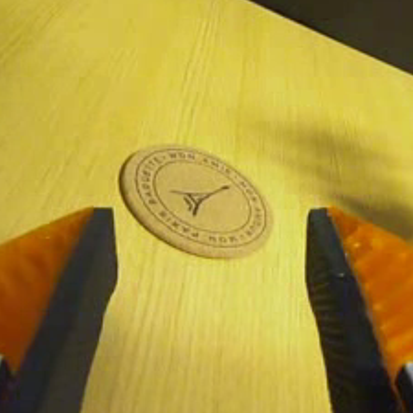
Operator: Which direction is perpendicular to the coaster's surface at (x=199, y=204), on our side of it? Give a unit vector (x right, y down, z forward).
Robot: [0.45, -0.62, -0.64]
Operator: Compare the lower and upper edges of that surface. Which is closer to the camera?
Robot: The lower edge.
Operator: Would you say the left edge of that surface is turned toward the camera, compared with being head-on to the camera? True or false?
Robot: True.
